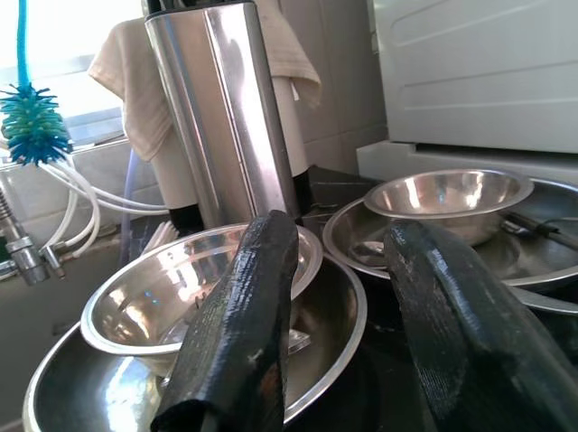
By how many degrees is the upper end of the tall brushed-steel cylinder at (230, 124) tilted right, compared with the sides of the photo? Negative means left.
-15

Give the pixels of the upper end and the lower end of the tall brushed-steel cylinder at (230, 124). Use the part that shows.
(197, 3) and (258, 228)

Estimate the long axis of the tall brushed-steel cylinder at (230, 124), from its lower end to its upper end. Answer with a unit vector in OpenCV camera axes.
[-0.23, -0.93, -0.30]

